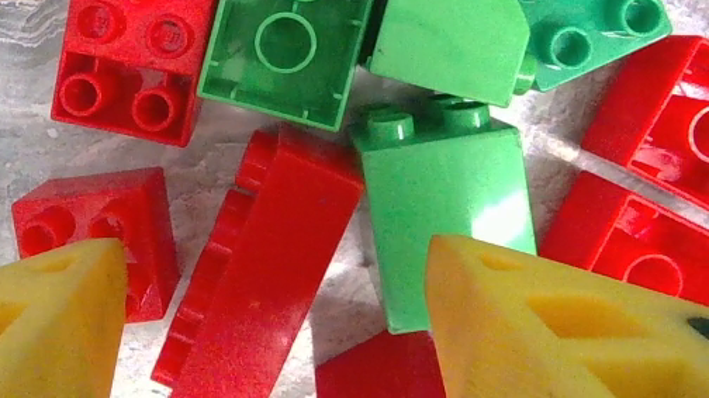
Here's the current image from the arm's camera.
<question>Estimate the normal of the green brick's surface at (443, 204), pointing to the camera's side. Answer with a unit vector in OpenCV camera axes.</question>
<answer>(0.10, 0.31, -0.95)</answer>
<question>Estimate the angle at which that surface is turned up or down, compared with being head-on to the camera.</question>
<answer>19 degrees down.</answer>
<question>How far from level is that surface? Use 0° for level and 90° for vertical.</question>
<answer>1 degree.</answer>
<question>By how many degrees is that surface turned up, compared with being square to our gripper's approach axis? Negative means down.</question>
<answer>22</answer>
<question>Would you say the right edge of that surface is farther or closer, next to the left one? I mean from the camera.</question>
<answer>Farther.</answer>
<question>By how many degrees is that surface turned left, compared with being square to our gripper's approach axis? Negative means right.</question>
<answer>2</answer>
